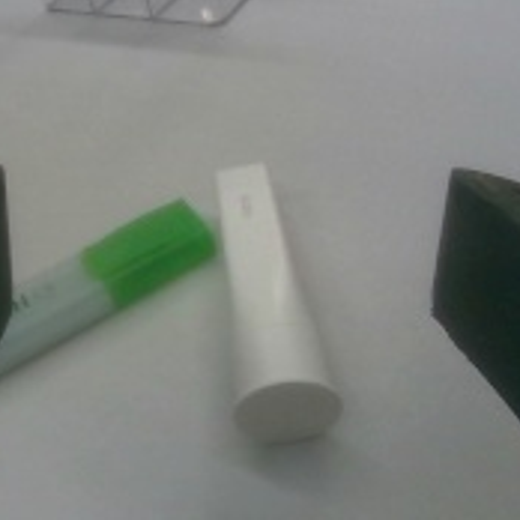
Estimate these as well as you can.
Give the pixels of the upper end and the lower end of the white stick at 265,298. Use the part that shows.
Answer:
236,167 and 297,440
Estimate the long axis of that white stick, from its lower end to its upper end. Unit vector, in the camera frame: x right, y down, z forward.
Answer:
(-0.16, -0.71, 0.69)
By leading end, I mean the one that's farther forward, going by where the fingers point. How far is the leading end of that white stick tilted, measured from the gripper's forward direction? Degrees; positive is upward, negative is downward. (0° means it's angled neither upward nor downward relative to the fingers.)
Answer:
19
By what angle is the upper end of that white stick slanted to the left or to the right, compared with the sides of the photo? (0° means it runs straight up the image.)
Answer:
Left by 13 deg
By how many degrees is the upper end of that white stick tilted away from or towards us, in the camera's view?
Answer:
Away by 42 deg
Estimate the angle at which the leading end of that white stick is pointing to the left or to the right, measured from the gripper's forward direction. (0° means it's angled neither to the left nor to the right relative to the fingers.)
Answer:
Left by 3 deg
